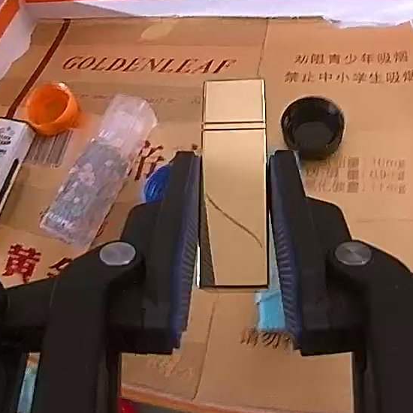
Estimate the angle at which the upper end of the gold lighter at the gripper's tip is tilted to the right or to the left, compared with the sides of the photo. 0 degrees
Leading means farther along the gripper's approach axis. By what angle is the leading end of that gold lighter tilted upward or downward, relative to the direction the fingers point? upward by 41 degrees
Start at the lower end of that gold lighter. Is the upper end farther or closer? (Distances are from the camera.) farther
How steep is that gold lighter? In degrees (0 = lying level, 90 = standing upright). 12 degrees
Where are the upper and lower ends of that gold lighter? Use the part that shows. (234, 78) and (234, 289)
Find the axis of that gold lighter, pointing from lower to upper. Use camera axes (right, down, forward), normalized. (0.02, -0.97, 0.24)
